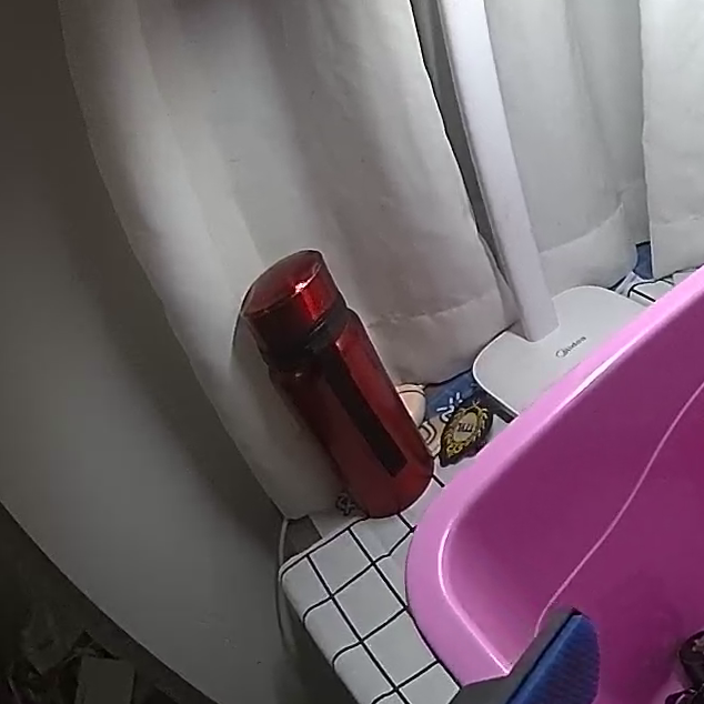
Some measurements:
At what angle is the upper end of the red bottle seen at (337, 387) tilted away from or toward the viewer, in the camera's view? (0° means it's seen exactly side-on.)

26° toward the viewer

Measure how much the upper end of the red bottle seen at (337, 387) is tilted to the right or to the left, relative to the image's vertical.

31° to the left

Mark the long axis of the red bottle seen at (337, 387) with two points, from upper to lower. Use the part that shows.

(271, 265) and (413, 504)

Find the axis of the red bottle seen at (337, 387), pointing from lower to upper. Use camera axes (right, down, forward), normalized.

[-0.49, -0.78, -0.40]

